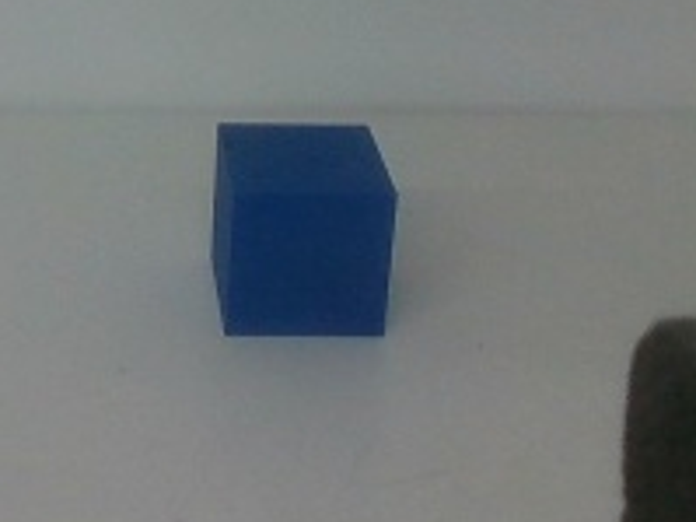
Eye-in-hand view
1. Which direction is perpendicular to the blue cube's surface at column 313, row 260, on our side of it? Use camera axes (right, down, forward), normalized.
[0.13, 0.55, -0.83]
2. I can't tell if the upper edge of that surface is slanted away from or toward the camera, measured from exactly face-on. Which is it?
Toward.
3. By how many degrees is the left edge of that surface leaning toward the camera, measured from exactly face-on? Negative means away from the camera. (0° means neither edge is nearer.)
8
